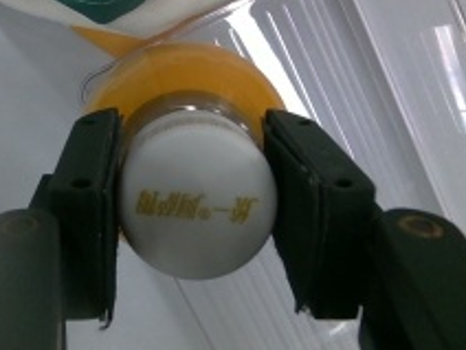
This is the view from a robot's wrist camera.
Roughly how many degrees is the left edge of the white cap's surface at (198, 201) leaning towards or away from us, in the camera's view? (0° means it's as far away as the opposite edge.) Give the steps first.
Normal (right, down, forward): (0.15, 0.30, -0.94)
Result: Towards by 5°.

